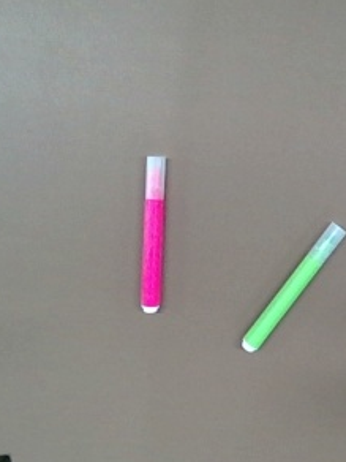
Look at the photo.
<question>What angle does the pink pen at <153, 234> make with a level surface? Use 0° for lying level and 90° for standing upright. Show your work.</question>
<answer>Ends: lower <151, 312>; upper <156, 156>
Axis, upper to lower (right, down, forward): (-0.04, 0.99, 0.11)
Up: (-0.13, 0.13, -0.98)
Result: 1°</answer>
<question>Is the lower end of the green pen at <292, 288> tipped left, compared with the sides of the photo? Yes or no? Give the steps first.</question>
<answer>Ends: lower <245, 350>; upper <340, 227>
Result: Yes</answer>
